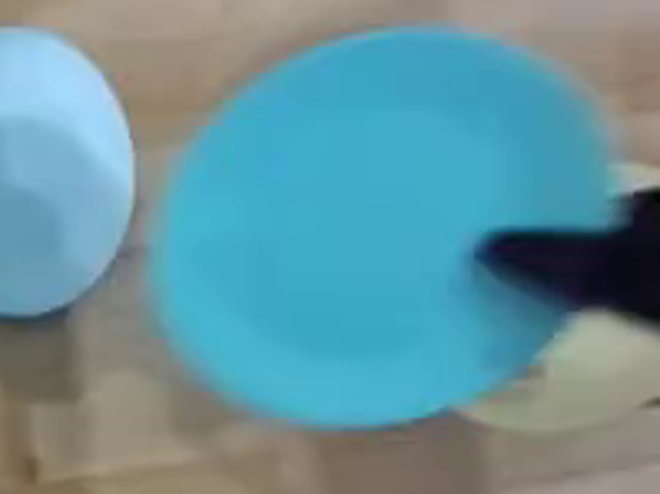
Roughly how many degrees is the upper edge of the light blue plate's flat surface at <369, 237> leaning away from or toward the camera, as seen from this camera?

6 degrees toward

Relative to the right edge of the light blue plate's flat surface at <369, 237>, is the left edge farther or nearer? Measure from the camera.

nearer

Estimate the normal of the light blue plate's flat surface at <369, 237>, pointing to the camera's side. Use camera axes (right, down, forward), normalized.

x=0.13, y=0.11, z=-0.99

